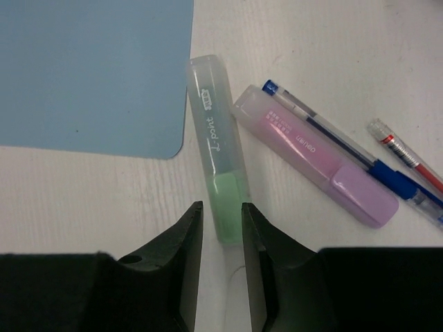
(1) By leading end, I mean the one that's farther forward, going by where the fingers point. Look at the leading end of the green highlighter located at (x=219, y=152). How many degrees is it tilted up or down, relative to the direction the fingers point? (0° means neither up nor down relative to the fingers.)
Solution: up by 39 deg
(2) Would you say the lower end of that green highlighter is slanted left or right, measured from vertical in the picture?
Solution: right
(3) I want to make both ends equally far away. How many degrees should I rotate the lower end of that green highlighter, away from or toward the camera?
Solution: turn it away from the camera by 7 deg
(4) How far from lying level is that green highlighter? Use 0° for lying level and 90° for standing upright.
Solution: 4 deg
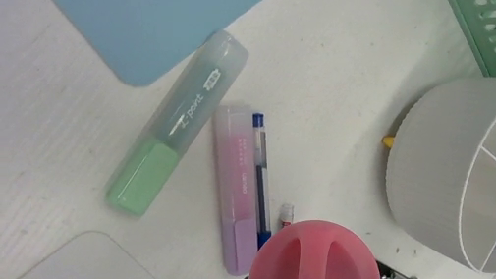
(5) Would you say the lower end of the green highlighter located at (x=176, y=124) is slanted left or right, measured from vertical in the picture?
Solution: left
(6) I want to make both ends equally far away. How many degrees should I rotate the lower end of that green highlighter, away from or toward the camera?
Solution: turn it away from the camera by 6 deg
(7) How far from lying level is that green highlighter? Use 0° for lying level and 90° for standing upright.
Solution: 3 deg
